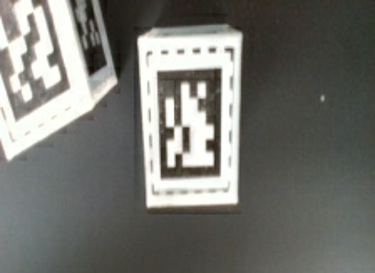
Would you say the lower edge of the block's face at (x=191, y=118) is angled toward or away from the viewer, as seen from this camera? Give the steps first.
Normal (right, down, forward): [0.00, 0.23, -0.97]
Result: Away

